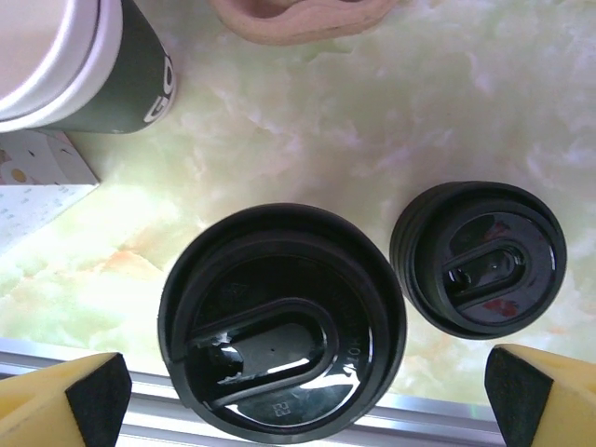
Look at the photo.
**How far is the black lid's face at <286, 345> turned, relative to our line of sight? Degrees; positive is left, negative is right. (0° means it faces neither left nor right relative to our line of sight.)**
-1

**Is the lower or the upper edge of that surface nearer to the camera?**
Upper.

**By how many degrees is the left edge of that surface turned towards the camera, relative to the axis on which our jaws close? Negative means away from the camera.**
3

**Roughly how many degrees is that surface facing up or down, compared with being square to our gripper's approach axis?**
18° up.

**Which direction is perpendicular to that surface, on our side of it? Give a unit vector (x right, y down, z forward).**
x=0.04, y=0.11, z=-0.99

